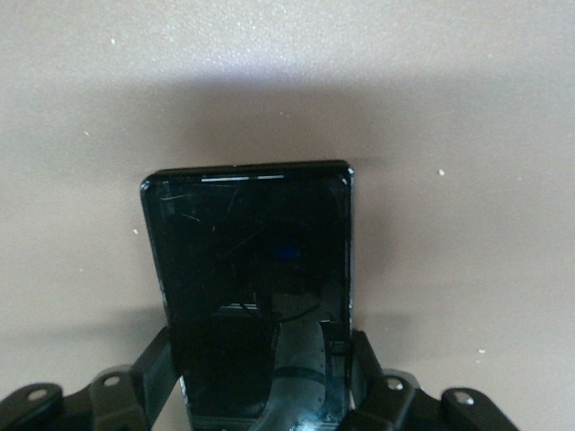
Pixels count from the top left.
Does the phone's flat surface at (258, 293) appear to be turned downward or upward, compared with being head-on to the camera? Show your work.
Normal (right, down, forward): (-0.04, 0.29, -0.96)
Result: down
